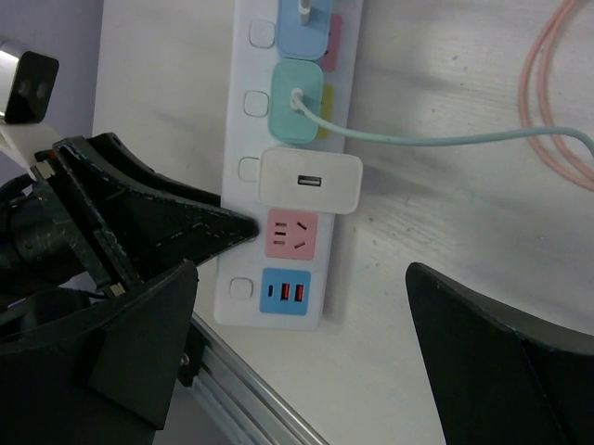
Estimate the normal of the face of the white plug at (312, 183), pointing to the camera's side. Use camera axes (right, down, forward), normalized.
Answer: x=-0.13, y=0.15, z=-0.98
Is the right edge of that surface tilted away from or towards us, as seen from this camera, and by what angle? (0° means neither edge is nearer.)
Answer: Towards us by 5°
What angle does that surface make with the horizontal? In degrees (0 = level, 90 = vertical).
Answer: 33°
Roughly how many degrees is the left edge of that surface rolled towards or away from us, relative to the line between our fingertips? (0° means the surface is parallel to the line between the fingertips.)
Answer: Away from us by 6°
